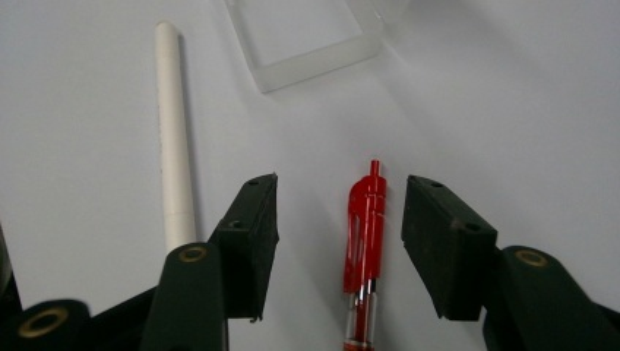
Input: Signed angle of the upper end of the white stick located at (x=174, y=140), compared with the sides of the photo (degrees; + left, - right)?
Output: 4
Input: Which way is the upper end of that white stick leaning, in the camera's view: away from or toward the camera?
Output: away from the camera
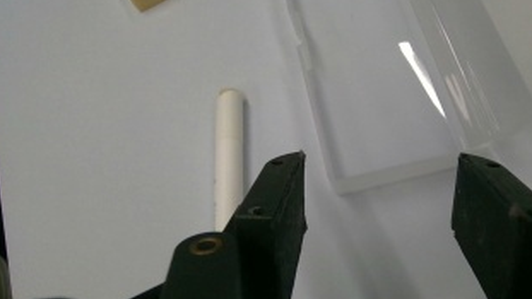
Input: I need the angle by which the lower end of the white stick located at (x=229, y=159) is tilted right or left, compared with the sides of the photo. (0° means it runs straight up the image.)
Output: 1° left
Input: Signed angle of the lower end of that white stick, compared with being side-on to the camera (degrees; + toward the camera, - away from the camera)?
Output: 23
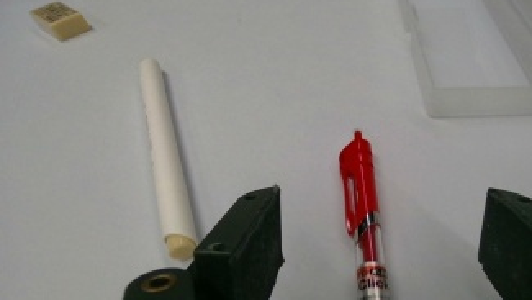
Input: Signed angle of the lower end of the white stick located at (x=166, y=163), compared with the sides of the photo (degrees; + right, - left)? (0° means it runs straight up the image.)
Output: 10
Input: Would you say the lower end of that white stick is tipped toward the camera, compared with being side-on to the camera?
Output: yes
